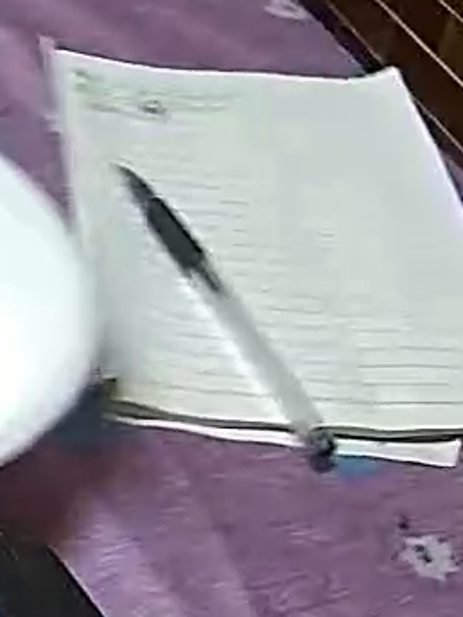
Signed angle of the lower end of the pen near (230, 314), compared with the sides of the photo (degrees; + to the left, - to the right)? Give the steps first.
Ends: lower (331, 464); upper (120, 168)
Result: -35

